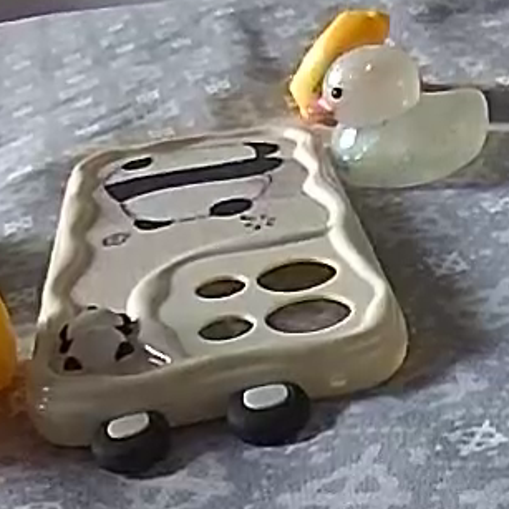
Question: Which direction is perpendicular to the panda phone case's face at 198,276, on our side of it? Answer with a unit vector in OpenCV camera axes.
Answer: x=-0.14, y=-0.90, z=-0.41

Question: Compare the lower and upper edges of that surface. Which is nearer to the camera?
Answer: lower

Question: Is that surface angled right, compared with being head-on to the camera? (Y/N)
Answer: N

